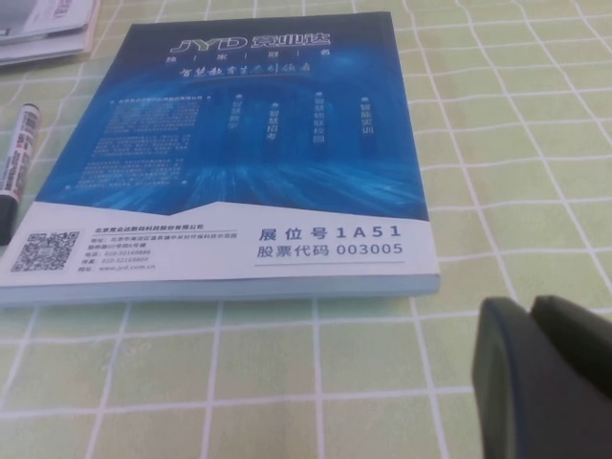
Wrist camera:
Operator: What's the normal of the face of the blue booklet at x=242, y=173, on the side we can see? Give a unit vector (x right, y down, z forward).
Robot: x=-0.09, y=-0.72, z=-0.69
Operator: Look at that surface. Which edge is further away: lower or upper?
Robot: upper
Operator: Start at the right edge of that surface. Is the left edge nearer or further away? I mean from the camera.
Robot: further away
